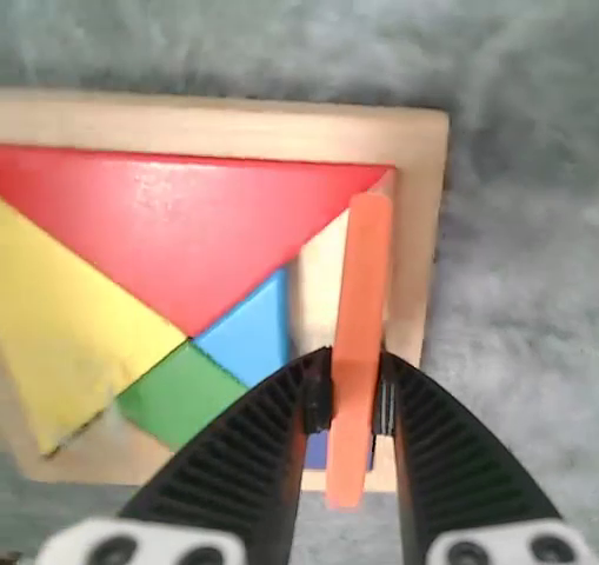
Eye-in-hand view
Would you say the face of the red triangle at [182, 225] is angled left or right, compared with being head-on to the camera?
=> left
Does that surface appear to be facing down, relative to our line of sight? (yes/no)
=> yes
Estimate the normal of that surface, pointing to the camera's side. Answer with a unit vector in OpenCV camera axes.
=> (-0.14, 0.49, -0.86)
